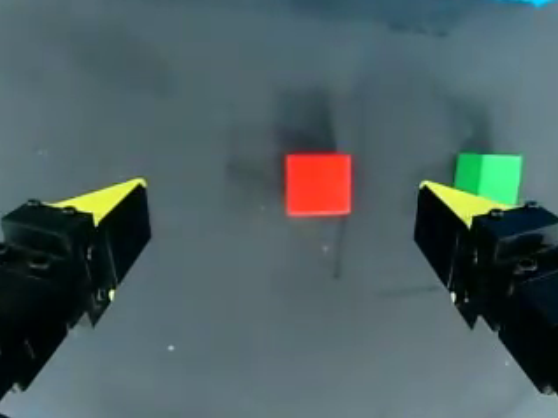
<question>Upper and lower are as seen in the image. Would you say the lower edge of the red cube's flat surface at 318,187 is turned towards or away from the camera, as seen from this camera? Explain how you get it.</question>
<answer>Normal (right, down, forward): (0.05, 0.21, -0.98)
Result: Away</answer>
